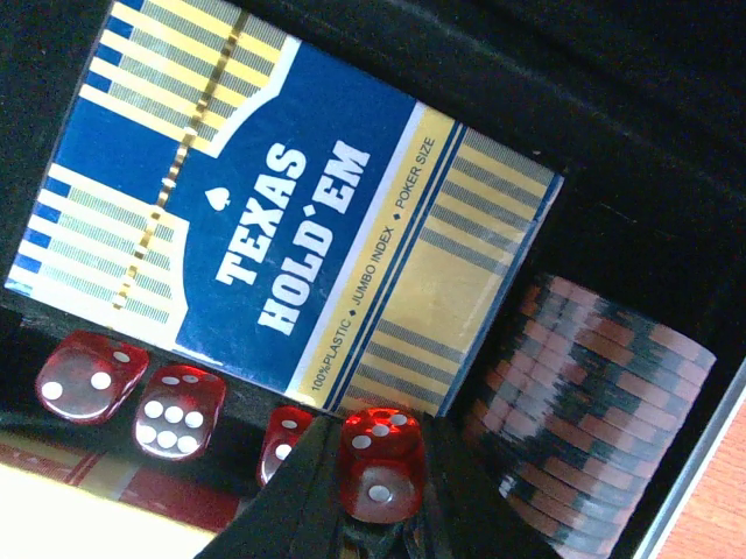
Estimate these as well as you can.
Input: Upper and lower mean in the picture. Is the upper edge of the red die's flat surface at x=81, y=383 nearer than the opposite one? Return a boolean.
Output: True
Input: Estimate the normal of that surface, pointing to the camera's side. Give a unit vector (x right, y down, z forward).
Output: x=0.12, y=0.11, z=-0.99
